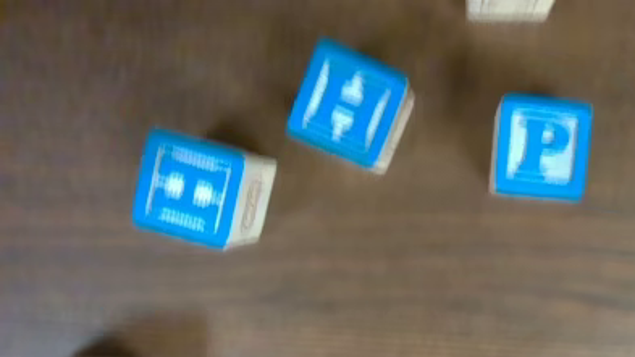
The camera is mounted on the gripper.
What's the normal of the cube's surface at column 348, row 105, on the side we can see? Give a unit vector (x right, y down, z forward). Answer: (-0.25, -0.04, -0.97)
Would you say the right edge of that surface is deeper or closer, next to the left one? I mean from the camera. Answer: closer
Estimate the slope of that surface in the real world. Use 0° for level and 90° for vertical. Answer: 0 degrees
